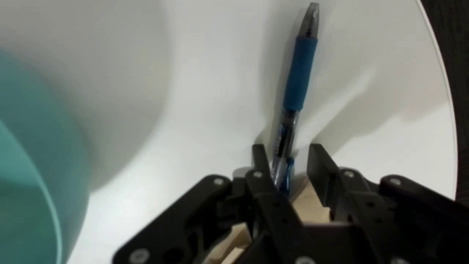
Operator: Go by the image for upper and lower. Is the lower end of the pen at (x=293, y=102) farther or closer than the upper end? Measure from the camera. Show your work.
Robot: Ends: lower (x=274, y=192); upper (x=313, y=2)
Axis, upper to lower (right, down, forward): (-0.10, 0.90, 0.42)
Result: farther
